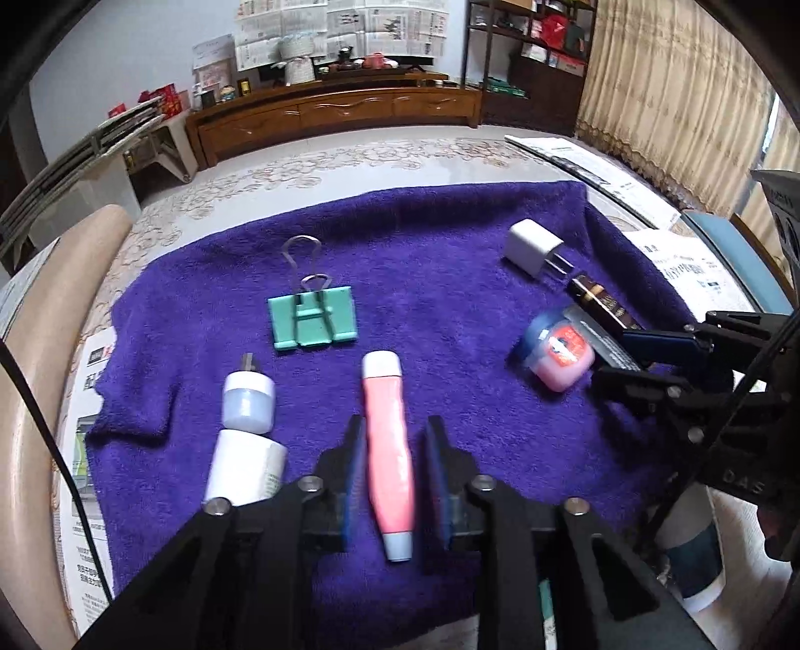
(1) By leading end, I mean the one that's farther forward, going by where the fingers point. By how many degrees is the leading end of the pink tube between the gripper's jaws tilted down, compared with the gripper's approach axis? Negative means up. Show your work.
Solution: Ends: upper <380, 351>; lower <399, 561>
Axis, lower to upper (right, down, forward): x=-0.10, y=-0.80, z=0.58
Fingers: x=-0.03, y=-0.19, z=0.98
Result: -43
